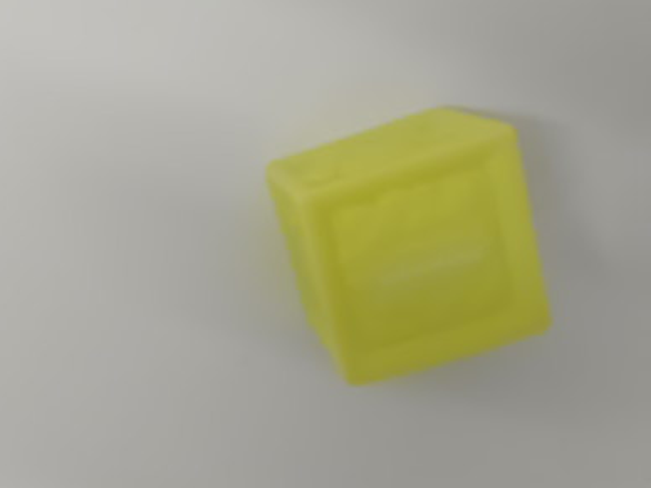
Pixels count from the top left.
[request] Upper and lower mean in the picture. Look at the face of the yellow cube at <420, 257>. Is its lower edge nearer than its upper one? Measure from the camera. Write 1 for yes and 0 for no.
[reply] 0
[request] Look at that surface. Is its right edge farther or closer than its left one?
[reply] farther
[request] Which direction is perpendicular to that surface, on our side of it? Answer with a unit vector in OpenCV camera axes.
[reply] x=0.22, y=0.20, z=-0.95
